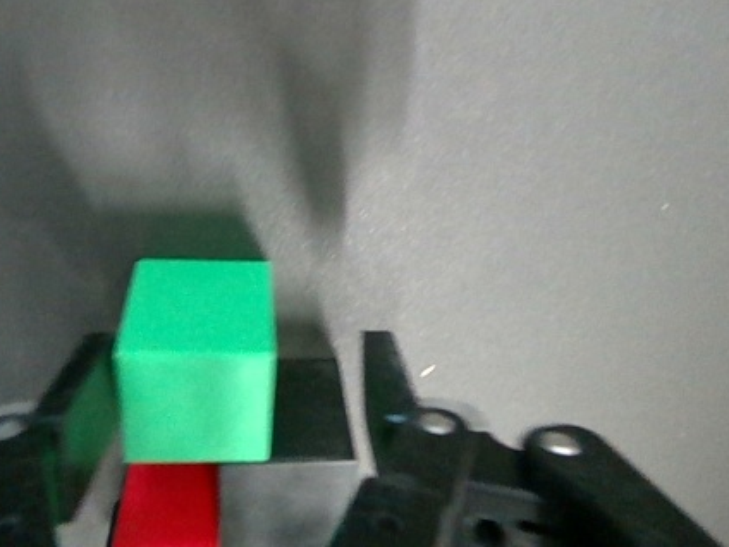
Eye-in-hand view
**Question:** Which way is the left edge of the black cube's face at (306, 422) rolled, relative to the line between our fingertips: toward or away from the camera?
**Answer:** toward

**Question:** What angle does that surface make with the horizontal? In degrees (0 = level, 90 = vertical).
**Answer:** 84°

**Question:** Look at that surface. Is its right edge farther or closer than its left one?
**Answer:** farther

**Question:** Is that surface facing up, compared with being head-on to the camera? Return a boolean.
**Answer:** true

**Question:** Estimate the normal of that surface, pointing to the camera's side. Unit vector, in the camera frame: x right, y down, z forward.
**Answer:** x=0.23, y=-0.86, z=-0.46

